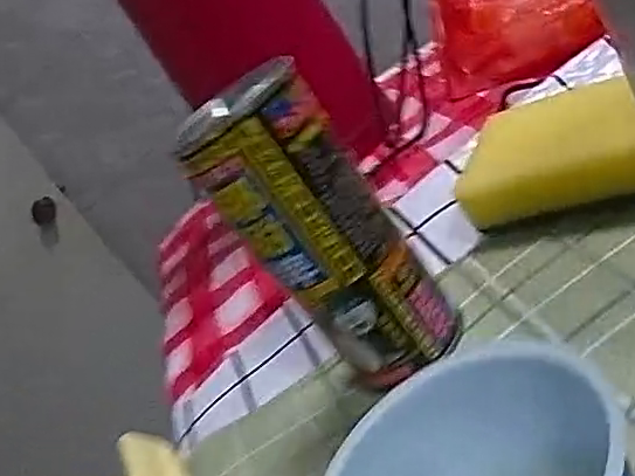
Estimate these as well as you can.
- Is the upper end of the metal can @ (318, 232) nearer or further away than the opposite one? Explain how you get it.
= Ends: upper (215, 94); lower (426, 368)
Axis, lower to upper (right, down, forward): [-0.59, -0.74, -0.33]
Result: nearer
